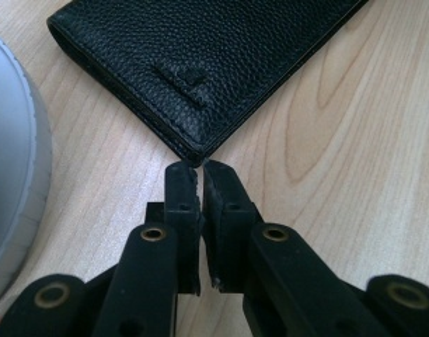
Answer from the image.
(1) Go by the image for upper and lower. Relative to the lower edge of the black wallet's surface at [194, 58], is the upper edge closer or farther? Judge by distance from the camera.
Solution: Farther.
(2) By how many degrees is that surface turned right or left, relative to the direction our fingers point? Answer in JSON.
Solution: {"direction": "right", "degrees": 2}
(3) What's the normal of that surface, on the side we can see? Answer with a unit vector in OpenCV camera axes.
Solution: (0.17, -0.32, -0.93)
